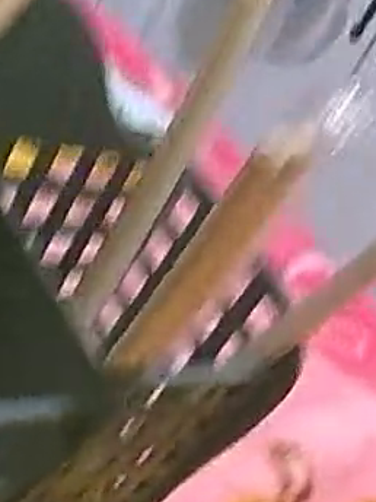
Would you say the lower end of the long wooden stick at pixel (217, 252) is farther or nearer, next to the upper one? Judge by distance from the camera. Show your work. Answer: Ends: lower (122, 375); upper (306, 126)
Axis, upper to lower (right, down, forward): (-0.37, 0.51, 0.78)
Result: farther
